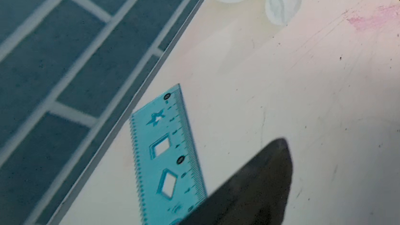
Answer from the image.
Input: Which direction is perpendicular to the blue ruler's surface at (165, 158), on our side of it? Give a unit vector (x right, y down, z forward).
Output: [-0.61, -0.44, -0.66]
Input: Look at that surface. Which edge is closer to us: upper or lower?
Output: Lower.
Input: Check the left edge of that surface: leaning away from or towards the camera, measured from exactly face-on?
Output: Away.
